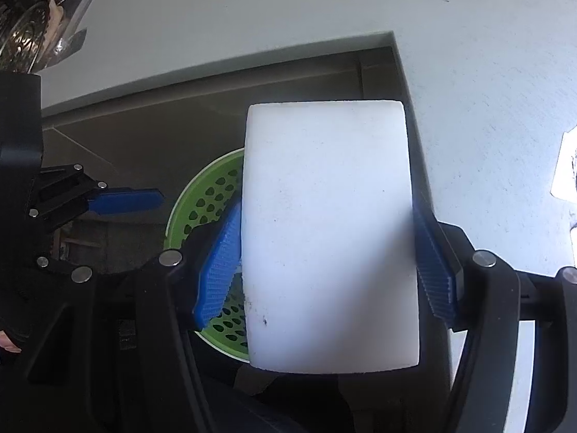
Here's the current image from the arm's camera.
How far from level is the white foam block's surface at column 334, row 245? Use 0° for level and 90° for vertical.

9°

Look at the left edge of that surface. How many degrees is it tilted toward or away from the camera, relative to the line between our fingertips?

1° away

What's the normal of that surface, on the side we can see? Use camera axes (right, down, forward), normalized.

[-0.13, -0.11, -0.99]

